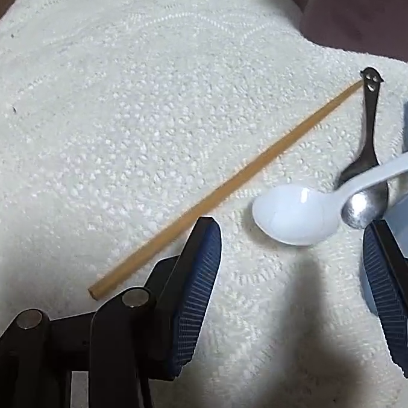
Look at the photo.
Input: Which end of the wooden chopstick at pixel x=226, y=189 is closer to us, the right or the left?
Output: Left
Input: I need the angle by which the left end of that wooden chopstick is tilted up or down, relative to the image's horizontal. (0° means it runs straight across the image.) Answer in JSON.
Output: {"direction": "down", "degrees": 38}
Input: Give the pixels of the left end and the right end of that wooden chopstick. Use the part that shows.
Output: x=90, y=295 and x=362, y=81
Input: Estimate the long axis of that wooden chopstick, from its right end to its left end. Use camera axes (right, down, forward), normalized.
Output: [-0.72, 0.56, -0.40]
